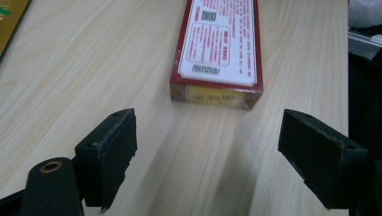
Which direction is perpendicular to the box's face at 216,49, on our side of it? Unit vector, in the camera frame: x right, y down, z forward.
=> (0.05, -0.45, -0.89)
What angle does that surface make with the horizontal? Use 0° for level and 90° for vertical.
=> 1°
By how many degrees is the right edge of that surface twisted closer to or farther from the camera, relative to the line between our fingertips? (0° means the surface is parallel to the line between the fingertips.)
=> 3° farther from the camera
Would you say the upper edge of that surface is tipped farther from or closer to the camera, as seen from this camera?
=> farther from the camera
